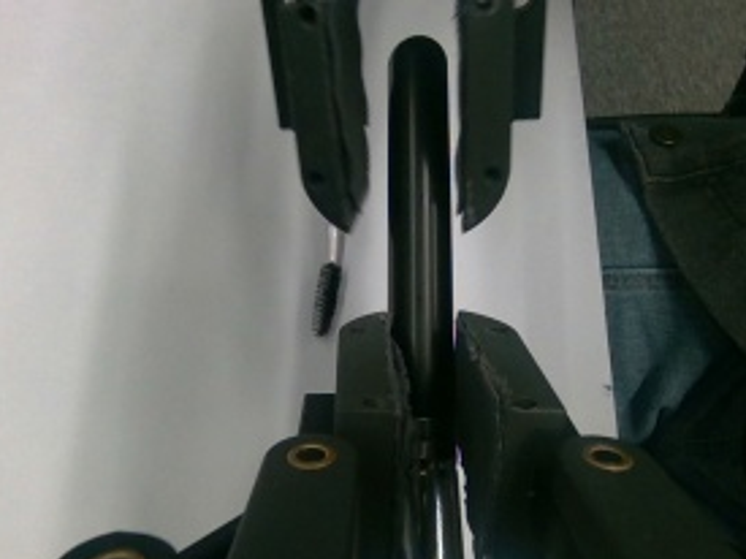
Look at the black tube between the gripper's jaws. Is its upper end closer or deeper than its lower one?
deeper

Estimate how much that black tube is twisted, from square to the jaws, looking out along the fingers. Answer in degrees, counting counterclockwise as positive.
2

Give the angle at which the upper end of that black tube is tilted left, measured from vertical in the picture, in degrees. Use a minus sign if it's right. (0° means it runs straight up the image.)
3

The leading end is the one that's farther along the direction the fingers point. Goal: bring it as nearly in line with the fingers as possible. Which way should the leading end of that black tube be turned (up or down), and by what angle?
turn it down by 61°

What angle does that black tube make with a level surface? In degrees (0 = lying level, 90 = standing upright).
4°

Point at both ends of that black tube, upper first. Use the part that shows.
412,39 and 429,422

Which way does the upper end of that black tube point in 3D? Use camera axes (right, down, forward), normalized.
(-0.03, -0.96, 0.27)

